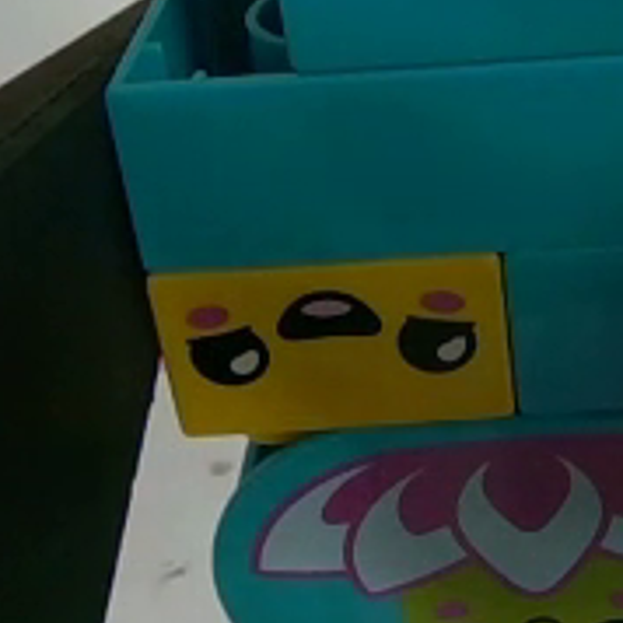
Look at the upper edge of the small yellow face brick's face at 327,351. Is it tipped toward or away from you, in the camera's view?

toward

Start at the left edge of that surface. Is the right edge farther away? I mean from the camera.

no

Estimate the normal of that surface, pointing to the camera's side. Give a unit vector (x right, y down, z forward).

(-0.14, 0.62, -0.78)

